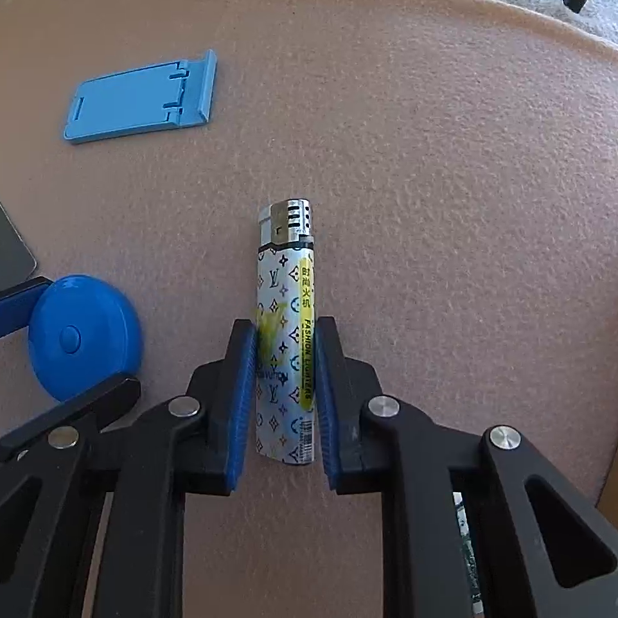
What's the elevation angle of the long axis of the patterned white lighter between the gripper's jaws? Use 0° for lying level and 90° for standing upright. 2 degrees
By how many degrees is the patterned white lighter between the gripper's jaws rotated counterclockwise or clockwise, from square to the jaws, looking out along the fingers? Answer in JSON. {"direction": "none", "degrees": 0}
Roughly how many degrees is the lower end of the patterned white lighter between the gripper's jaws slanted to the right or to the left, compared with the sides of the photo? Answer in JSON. {"direction": "none", "degrees": 0}
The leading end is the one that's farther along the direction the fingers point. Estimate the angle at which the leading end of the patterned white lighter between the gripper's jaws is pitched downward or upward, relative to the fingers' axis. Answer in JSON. {"direction": "up", "degrees": 59}
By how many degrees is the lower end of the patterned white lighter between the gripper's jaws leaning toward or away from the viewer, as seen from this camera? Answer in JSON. {"direction": "toward", "degrees": 2}
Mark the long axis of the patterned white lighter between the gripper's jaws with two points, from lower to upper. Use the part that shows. (284,464) and (284,199)
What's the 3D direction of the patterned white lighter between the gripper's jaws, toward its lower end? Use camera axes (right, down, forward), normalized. (0.01, 1.00, -0.08)
